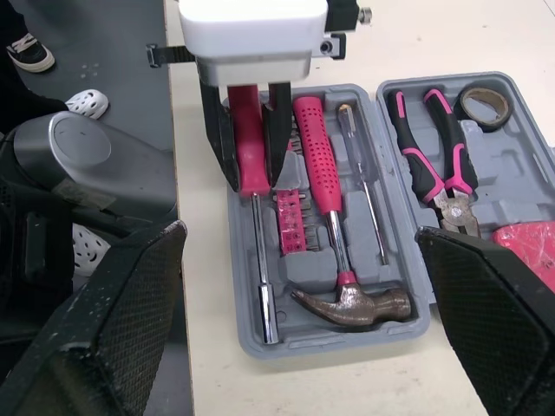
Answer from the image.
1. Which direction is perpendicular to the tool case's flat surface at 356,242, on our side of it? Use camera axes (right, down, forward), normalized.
[0.02, -0.41, -0.91]
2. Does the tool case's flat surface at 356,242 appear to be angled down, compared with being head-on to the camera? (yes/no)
no
